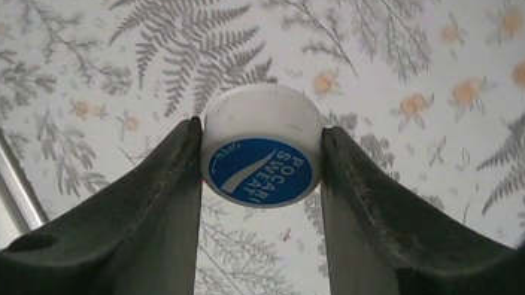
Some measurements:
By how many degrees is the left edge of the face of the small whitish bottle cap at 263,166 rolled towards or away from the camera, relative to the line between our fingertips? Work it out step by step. Normal (right, down, forward): (-0.05, 0.73, -0.68)
Line between the fingertips: (1.00, 0.01, -0.01)
Result: away from the camera by 2 deg
